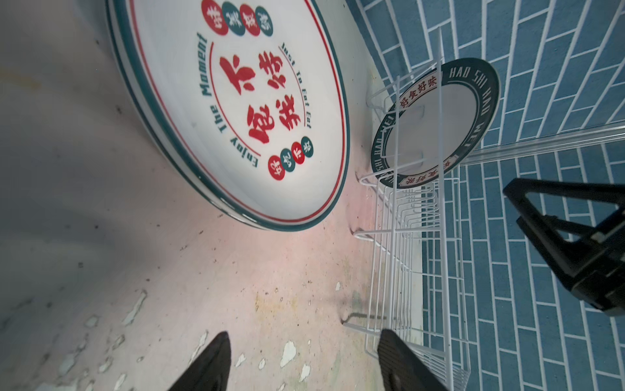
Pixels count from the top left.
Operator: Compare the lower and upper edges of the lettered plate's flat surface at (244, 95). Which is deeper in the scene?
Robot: the upper edge
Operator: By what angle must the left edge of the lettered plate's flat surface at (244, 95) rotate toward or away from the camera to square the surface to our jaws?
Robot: turn it away from the camera by 51 degrees
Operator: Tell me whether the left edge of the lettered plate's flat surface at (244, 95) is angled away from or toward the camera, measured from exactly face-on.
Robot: toward the camera
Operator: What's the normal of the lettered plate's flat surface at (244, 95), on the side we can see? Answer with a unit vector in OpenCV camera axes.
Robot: (0.81, -0.13, -0.58)
